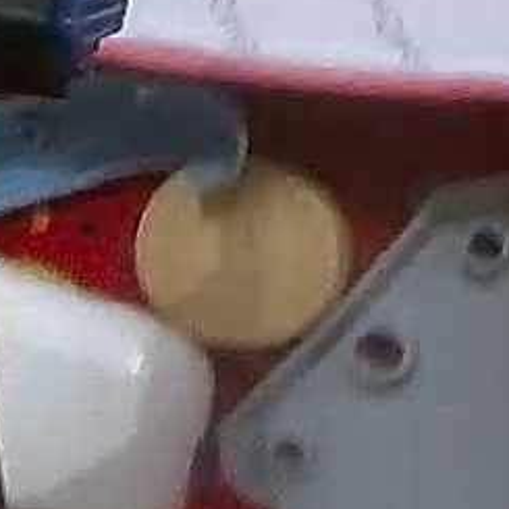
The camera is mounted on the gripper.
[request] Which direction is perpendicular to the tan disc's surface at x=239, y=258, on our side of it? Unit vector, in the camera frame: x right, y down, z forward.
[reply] [-0.29, 0.03, -0.96]
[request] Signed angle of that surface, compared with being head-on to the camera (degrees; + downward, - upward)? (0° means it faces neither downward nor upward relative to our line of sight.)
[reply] 2
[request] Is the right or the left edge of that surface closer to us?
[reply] The right edge.
